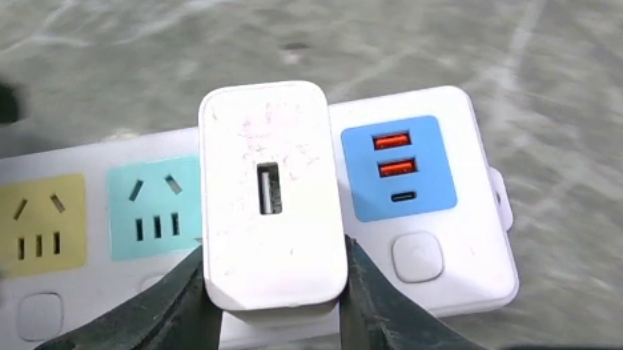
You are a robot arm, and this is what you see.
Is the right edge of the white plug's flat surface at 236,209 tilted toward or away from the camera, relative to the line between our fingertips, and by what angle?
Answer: 1 deg toward
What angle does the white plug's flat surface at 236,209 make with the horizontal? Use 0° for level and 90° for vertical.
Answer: 4 deg
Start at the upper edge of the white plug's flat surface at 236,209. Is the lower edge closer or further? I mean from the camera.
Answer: closer
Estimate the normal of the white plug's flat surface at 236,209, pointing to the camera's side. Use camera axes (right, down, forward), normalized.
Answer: [0.00, -0.35, -0.94]
